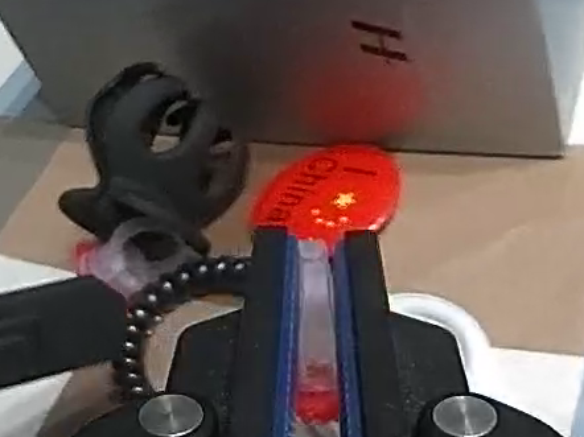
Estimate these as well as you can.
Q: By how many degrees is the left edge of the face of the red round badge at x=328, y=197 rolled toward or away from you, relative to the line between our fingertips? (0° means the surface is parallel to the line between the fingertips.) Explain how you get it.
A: Normal (right, down, forward): [-0.34, -0.68, -0.65]
Line between the fingertips: [1.00, 0.01, -0.03]
Result: Away by 19°
